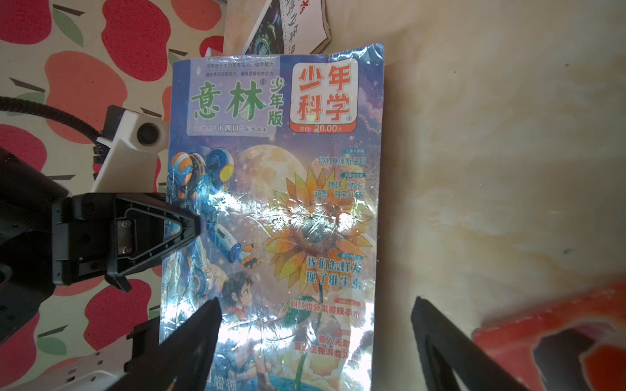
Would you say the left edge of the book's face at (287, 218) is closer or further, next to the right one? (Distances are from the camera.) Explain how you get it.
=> Normal (right, down, forward): (-0.23, -0.04, -0.97)
Result: Further
